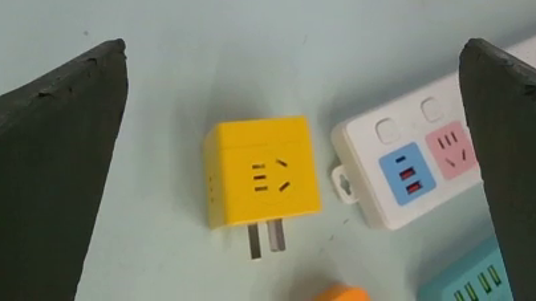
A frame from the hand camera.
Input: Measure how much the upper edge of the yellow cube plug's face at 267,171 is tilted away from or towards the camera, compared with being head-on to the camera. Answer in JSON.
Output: {"direction": "away", "degrees": 8}
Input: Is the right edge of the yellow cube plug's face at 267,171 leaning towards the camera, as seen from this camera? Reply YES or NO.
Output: NO
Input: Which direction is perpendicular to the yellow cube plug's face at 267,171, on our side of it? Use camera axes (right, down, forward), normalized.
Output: [0.26, -0.17, -0.95]
